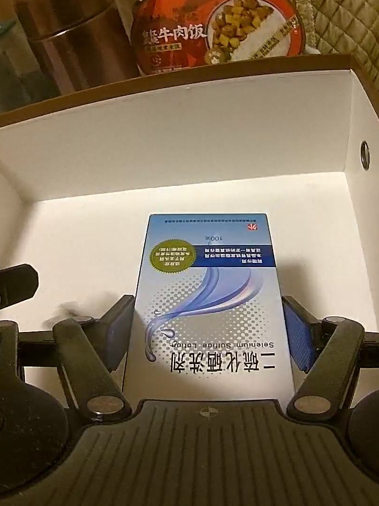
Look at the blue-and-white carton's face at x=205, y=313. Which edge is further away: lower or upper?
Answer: The upper edge.
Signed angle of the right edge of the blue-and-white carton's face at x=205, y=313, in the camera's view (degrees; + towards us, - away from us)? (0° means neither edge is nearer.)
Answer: 5
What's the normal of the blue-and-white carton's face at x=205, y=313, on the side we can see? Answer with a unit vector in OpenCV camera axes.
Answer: (-0.12, -0.60, -0.79)
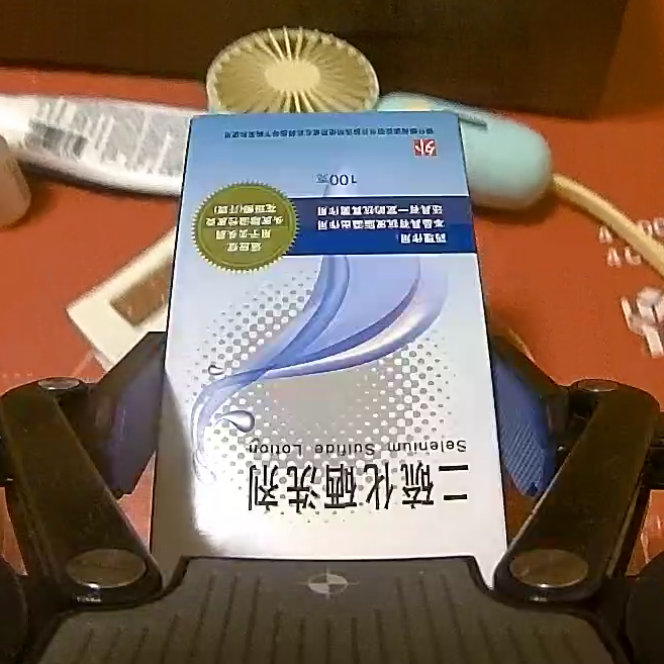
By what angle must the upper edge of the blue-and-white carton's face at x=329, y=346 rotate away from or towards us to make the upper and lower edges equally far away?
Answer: Turn it 22° towards us.
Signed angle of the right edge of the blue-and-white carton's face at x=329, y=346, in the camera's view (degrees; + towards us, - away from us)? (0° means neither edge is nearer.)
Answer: 2
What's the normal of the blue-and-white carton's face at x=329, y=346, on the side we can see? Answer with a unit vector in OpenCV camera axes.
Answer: (-0.03, -0.39, -0.92)
